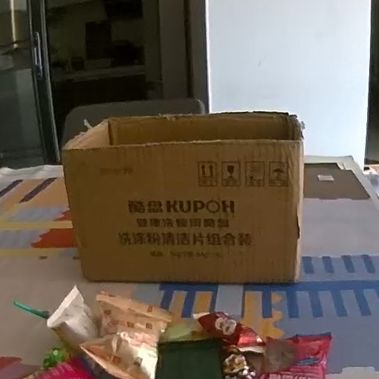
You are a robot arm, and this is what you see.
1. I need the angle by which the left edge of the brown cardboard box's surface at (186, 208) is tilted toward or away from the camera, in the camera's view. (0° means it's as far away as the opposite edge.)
away from the camera by 11 degrees
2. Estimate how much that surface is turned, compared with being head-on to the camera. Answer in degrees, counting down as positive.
24
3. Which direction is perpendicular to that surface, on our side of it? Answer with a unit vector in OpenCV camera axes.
x=-0.18, y=0.36, z=-0.92
